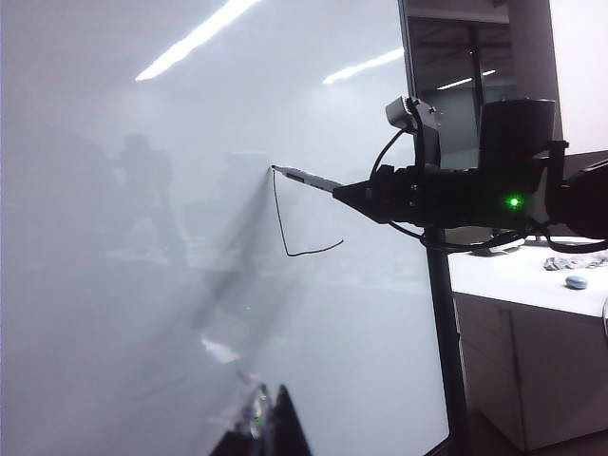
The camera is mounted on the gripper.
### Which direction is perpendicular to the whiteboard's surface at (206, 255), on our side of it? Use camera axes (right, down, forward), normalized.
[0.62, 0.03, -0.78]

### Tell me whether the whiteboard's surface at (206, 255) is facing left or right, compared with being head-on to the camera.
Right

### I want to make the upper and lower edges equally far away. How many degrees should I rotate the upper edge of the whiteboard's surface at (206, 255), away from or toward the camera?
Turn it away from the camera by 5 deg

